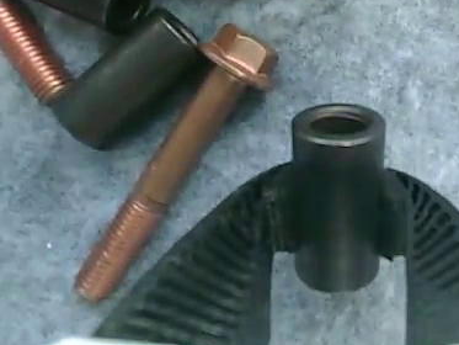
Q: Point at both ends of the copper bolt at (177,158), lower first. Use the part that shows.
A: (84,298) and (258,39)
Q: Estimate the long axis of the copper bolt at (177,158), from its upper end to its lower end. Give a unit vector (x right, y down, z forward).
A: x=-0.51, y=0.80, z=0.30
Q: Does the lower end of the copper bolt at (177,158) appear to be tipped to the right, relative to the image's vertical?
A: Nope
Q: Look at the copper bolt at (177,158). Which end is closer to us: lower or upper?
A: Upper
